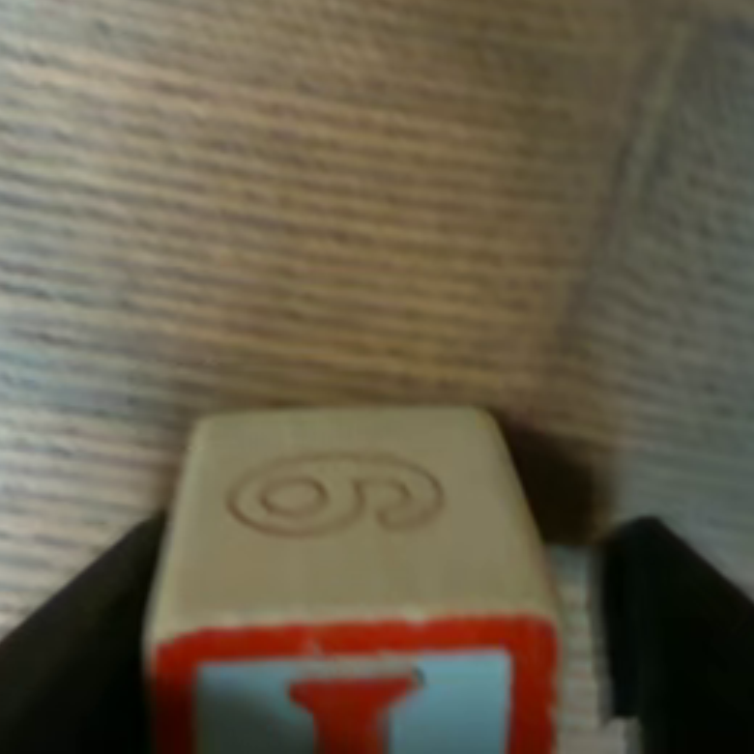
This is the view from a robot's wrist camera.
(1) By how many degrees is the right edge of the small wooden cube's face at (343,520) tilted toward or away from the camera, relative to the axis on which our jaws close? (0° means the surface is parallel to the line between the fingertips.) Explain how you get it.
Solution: Normal (right, down, forward): [0.01, -0.88, -0.47]
Line between the fingertips: [1.00, 0.01, -0.03]
Result: Away from the camera by 1°.
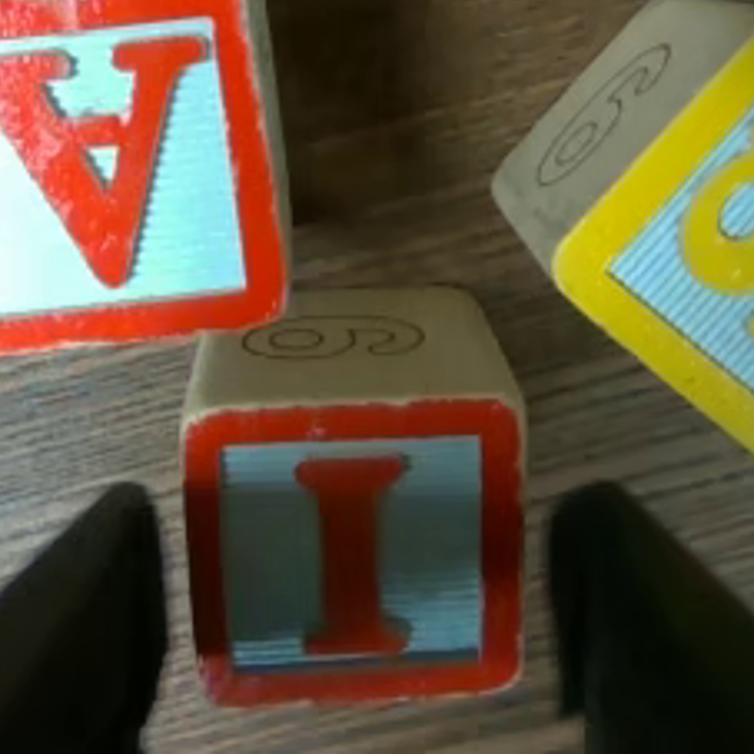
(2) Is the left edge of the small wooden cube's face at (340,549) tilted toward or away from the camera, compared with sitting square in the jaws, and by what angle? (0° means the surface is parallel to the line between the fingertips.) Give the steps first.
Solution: Normal (right, down, forward): [0.06, 0.33, -0.94]
Line between the fingertips: [1.00, 0.01, 0.01]
Result: Toward the camera by 3°.
